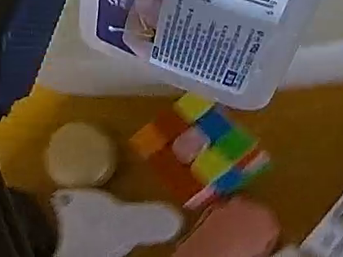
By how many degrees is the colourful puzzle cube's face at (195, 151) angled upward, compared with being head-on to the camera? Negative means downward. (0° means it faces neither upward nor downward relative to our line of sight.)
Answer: 11
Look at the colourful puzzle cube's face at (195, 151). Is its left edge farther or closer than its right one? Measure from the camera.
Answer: Farther
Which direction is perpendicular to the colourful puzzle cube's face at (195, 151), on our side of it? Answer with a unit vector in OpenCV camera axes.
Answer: [-0.35, -0.23, -0.91]
